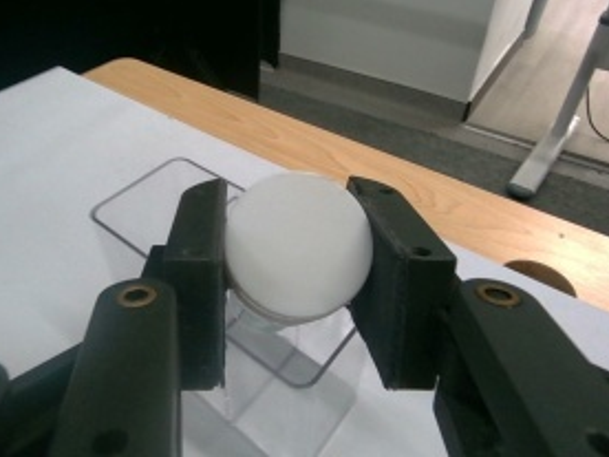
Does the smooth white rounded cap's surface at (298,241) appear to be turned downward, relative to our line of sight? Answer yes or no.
no
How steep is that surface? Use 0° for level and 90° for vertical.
24 degrees
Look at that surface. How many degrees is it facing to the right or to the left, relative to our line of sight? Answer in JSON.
{"direction": "right", "degrees": 6}
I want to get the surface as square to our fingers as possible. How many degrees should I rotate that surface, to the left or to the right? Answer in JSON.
{"turn": "right", "degrees": 1}
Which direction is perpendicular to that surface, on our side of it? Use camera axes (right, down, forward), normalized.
[0.10, -0.36, -0.93]
